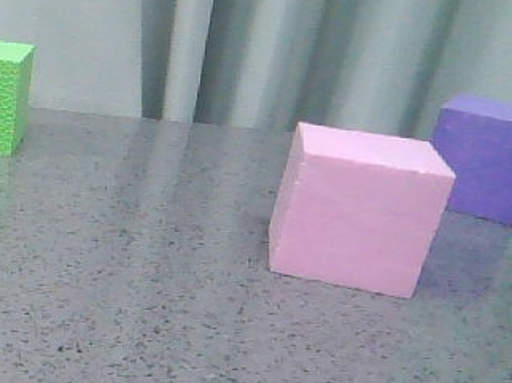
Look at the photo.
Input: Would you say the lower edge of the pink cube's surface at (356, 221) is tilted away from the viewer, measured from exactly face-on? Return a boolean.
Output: true
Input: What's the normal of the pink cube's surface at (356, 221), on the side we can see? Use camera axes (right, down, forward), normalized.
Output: (-0.01, 0.30, -0.95)
